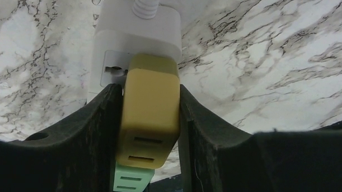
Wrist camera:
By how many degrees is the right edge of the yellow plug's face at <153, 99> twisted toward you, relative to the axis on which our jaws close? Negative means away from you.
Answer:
-10
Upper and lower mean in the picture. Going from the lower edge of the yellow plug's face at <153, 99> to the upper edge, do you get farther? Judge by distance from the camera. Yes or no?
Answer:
Yes.
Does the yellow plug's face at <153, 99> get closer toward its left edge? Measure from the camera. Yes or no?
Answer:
Yes.
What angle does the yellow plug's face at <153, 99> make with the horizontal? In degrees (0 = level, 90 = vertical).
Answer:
80°.
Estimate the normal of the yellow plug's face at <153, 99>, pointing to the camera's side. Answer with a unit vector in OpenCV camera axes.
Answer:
[0.22, -0.43, -0.88]
